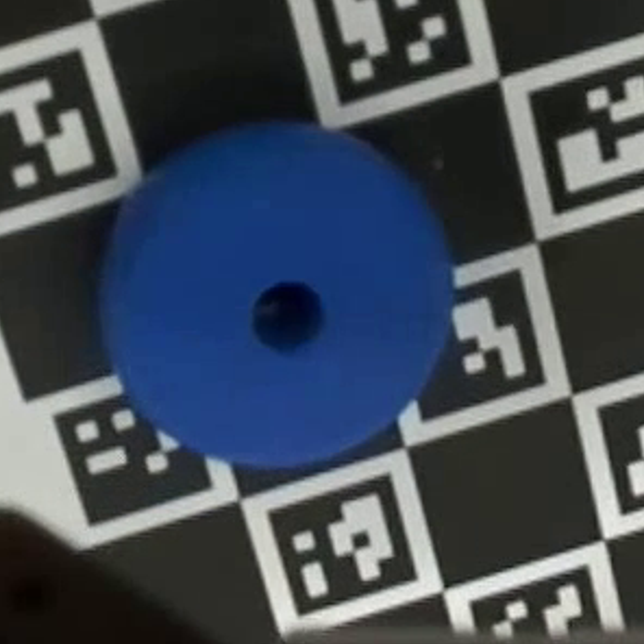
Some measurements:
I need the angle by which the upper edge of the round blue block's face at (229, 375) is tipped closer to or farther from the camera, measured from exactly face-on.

24 deg closer

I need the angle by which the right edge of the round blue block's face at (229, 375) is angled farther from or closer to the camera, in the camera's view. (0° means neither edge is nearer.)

10 deg farther

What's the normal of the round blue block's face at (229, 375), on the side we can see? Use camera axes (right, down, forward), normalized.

(0.21, 0.36, -0.91)

